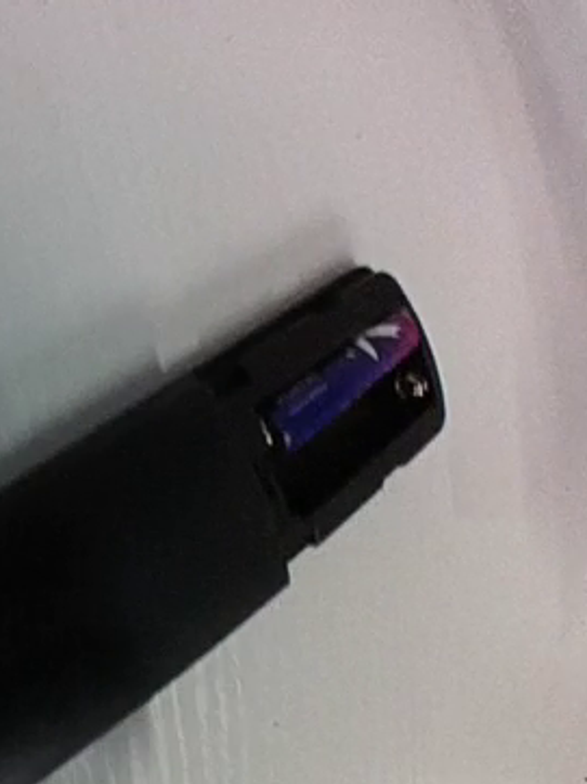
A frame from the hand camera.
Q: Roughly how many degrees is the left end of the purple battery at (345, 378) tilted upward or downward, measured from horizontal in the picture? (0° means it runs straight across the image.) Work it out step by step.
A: Ends: left (274, 435); right (415, 320)
Result: Down by 39 deg.
